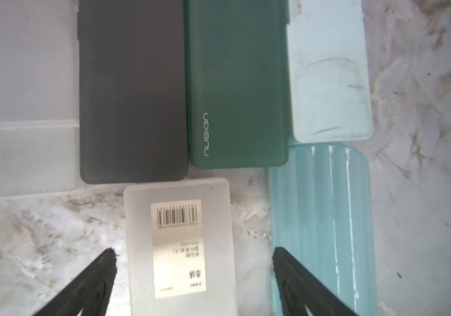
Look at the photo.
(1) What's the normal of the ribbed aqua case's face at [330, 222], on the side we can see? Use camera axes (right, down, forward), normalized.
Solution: [0.23, 0.00, -0.97]
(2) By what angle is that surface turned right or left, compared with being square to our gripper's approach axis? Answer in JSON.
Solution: {"direction": "right", "degrees": 4}
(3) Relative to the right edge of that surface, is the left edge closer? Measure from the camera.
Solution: yes
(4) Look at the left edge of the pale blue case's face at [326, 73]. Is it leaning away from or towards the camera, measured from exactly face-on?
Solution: towards
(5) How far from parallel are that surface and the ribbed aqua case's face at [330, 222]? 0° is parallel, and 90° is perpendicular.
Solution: 4°
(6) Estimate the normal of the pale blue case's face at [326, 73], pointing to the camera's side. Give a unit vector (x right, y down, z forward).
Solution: [0.29, 0.00, -0.96]
